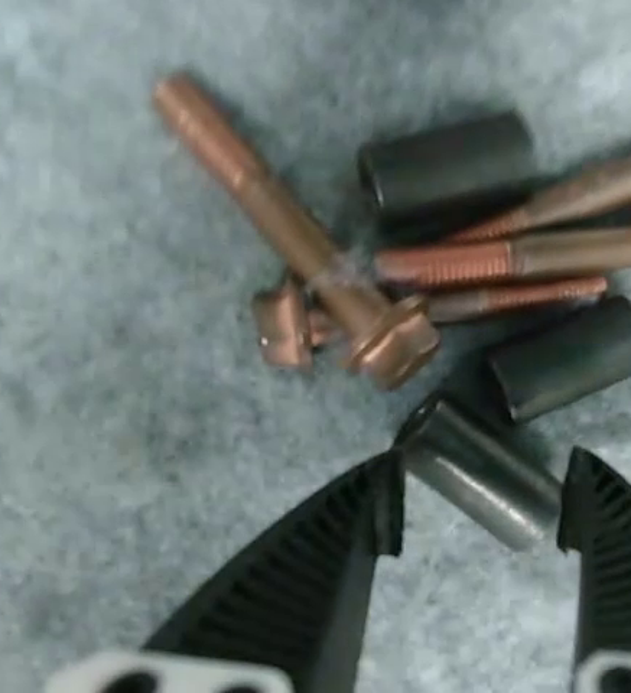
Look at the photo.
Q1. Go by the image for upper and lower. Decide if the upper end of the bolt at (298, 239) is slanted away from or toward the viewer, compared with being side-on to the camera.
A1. away from the viewer

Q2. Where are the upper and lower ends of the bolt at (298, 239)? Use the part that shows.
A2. (159, 83) and (416, 371)

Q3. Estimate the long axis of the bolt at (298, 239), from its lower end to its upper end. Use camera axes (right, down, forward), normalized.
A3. [-0.61, -0.72, 0.33]

